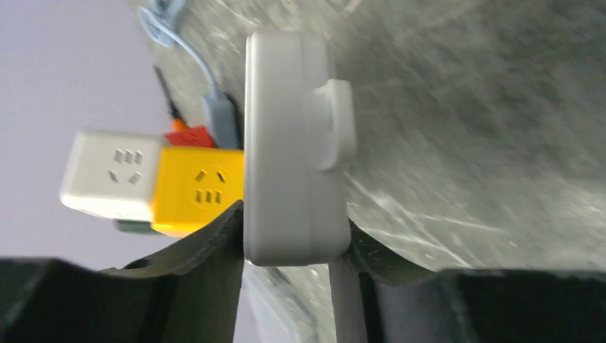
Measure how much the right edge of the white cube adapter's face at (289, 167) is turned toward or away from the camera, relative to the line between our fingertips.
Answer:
away by 5°
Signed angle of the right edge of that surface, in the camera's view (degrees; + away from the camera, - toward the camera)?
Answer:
2
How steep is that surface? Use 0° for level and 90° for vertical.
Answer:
70°
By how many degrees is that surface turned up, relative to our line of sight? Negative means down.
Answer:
10
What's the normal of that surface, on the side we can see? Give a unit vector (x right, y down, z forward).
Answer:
(0.08, -0.15, -0.98)
